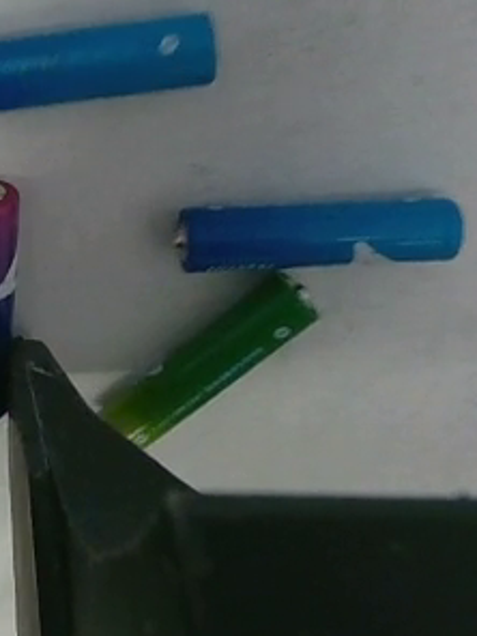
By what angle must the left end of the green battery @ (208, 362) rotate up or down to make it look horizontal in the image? Turn it up by 37°
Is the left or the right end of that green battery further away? The left end
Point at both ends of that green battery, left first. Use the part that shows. (115, 432) and (303, 288)
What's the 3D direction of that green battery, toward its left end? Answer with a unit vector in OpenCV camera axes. x=-0.76, y=0.61, z=0.23
